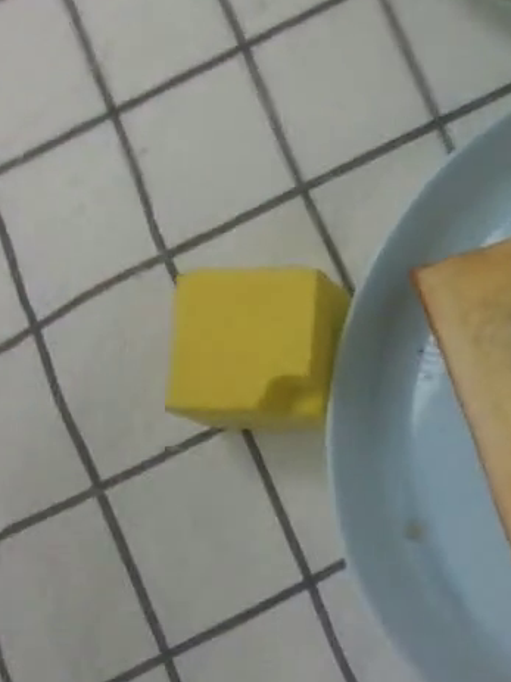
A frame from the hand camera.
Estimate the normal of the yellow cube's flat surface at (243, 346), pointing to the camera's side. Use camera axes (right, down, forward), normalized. x=-0.34, y=-0.16, z=-0.93
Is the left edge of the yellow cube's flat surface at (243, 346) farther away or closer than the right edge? farther away
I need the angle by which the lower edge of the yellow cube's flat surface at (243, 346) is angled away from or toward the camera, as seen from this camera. toward by 10 degrees
